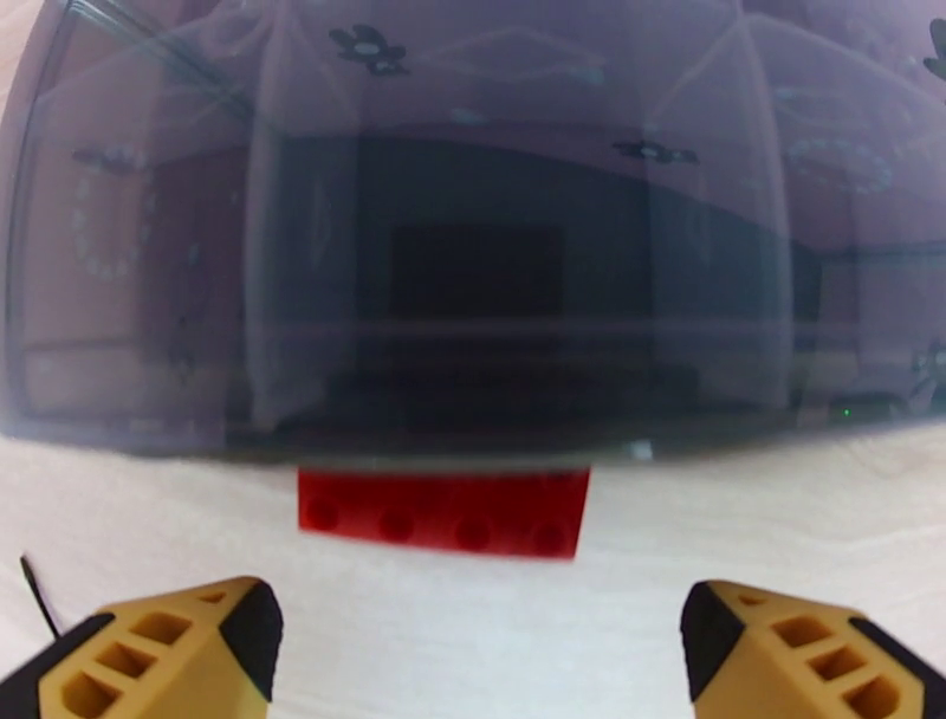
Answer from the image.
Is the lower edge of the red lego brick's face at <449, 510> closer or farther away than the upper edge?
Farther away
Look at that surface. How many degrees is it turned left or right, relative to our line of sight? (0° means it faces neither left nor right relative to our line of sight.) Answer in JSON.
{"direction": "left", "degrees": 3}
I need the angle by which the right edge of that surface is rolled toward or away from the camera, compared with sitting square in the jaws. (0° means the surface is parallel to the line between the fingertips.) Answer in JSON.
{"direction": "none", "degrees": 0}
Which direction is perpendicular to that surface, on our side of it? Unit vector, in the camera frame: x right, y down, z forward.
x=0.00, y=0.09, z=-1.00
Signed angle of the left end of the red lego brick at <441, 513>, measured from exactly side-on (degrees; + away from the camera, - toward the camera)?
2
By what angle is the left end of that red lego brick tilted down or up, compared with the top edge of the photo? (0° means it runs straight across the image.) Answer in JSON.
{"direction": "up", "degrees": 5}
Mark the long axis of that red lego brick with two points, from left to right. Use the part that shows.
<296, 497> and <587, 520>
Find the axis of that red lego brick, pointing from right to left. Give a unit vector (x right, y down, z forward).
x=-1.00, y=-0.07, z=0.00
